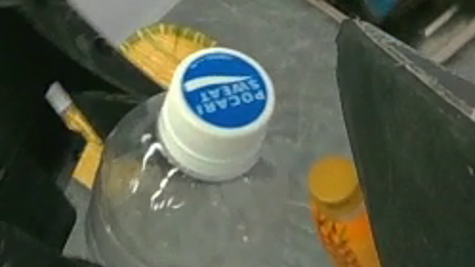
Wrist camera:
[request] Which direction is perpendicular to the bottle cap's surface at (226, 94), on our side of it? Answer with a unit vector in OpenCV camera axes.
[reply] x=0.25, y=-0.43, z=-0.87
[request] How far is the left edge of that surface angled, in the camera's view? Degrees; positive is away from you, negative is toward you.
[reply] -16
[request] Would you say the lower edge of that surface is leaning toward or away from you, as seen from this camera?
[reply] Toward me
